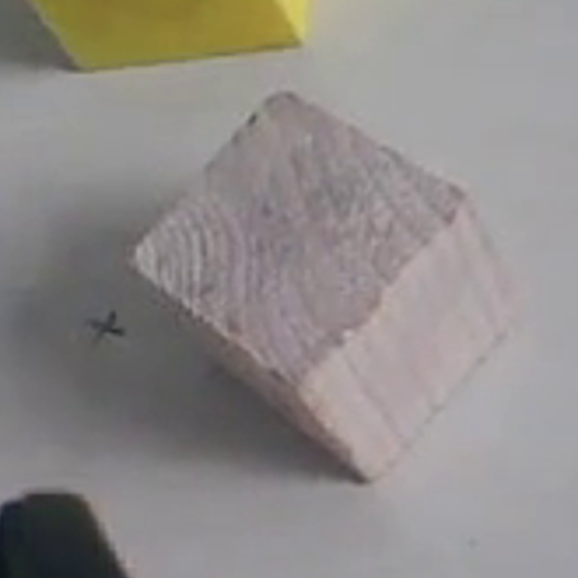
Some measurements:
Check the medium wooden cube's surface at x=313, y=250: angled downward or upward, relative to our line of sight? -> Up.
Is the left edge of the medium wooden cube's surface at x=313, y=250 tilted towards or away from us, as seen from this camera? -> Away.
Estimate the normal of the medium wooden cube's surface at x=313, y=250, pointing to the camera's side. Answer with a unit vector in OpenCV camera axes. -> [-0.31, -0.42, -0.85]
